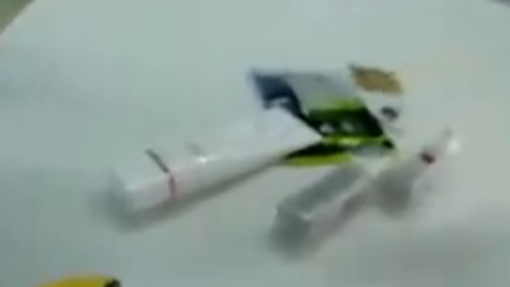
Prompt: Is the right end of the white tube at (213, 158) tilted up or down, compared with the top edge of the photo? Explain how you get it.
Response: Ends: right (315, 119); left (112, 195)
Result: up

